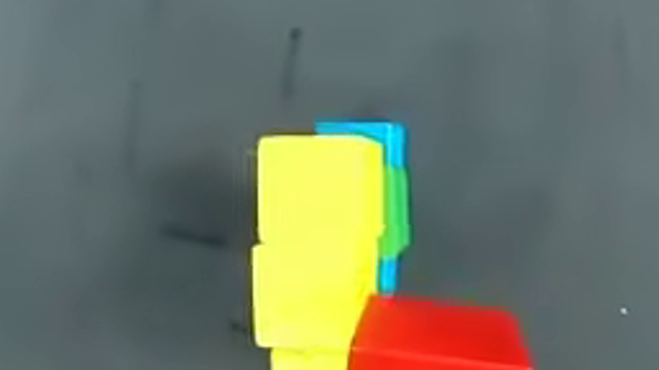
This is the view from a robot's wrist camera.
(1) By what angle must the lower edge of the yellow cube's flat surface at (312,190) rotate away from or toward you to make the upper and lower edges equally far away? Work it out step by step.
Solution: Normal (right, down, forward): x=-0.23, y=0.00, z=-0.97
Result: 0°
